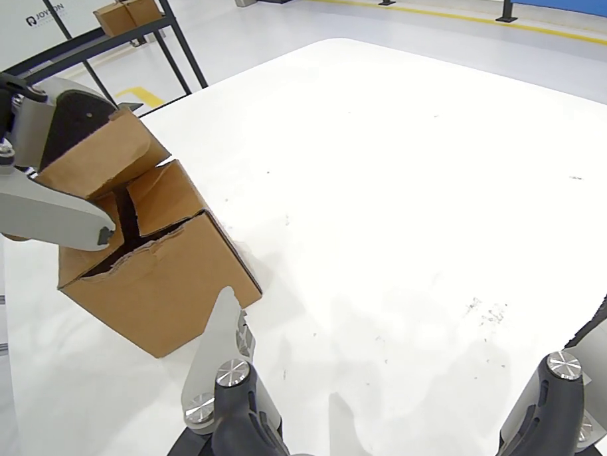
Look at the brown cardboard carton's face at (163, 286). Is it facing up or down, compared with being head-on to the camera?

down

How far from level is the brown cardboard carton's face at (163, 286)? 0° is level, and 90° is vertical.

89°

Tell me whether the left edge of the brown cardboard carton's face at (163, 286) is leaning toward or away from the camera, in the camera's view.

toward the camera

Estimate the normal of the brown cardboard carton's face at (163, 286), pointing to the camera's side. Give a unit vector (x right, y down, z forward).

[0.37, 0.54, -0.76]

